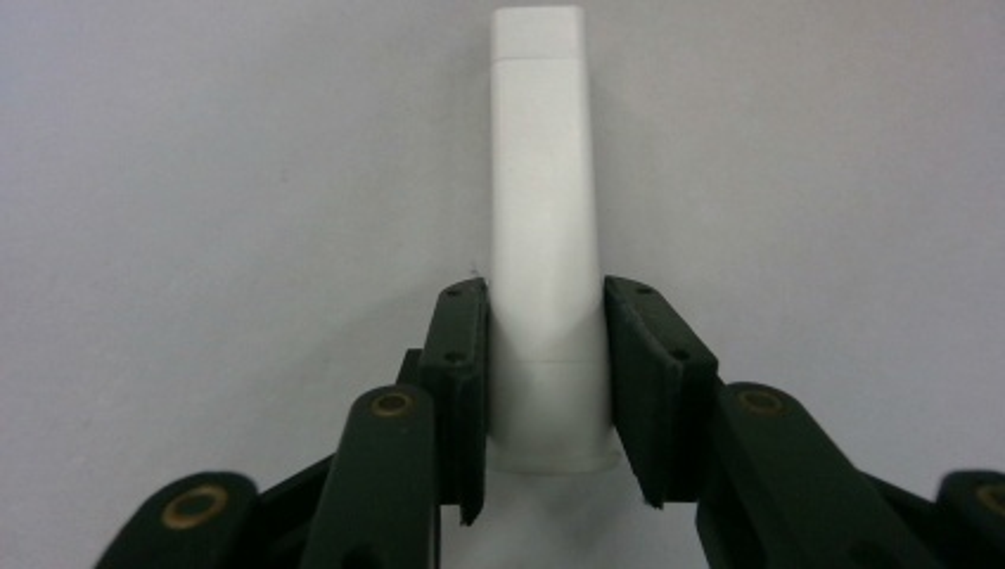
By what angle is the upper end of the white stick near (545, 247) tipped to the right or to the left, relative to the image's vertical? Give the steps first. Ends: upper (539, 8); lower (550, 473)
Result: To the left by 1 degree.
